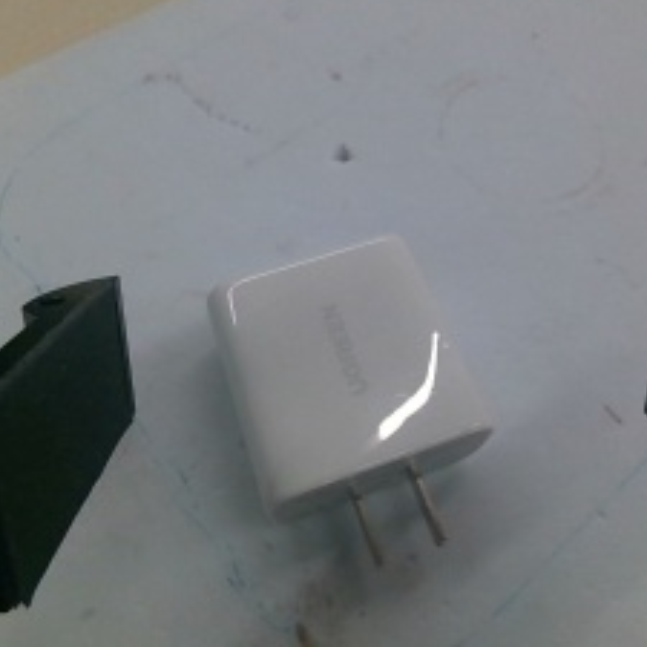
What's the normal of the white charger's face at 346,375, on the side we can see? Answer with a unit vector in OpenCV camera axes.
x=0.01, y=-0.47, z=-0.88
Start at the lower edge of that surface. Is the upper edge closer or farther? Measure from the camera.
farther
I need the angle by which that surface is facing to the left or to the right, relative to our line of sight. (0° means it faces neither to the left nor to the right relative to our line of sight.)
3 deg right
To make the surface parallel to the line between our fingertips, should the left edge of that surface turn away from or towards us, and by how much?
turn it 2 deg away from us
